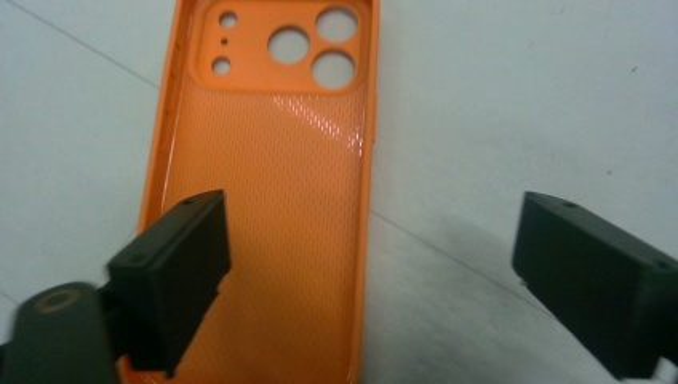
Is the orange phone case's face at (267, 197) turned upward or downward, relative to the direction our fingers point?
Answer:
Up.
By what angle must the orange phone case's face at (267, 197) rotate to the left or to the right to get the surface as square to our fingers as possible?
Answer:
Turn it right by 3 degrees.
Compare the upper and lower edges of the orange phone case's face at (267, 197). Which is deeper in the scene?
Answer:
Upper.
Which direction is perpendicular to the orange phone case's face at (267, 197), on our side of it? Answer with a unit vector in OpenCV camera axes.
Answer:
[-0.03, -0.18, -0.98]
